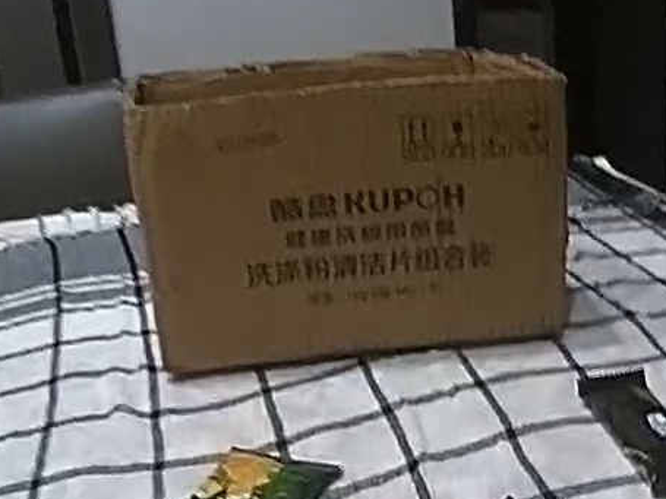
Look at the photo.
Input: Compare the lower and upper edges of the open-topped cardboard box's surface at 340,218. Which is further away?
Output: lower
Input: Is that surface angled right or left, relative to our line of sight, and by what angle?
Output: 10 degrees right
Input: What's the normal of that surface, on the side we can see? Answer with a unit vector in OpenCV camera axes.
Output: (0.16, 0.32, -0.93)
